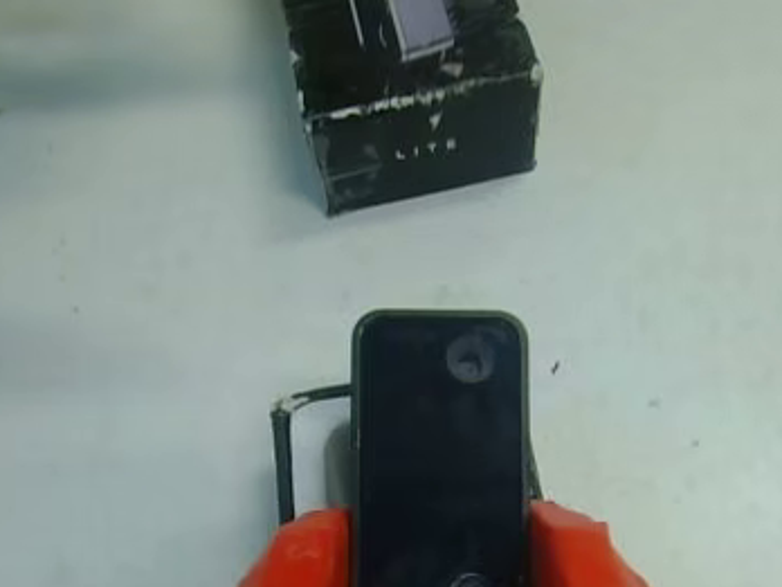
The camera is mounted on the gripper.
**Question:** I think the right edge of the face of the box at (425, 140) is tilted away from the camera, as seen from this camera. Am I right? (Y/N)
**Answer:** Y

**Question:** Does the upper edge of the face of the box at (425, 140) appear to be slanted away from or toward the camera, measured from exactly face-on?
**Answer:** Toward

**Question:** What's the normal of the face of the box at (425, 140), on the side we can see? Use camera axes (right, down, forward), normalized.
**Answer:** [0.16, 0.70, -0.70]

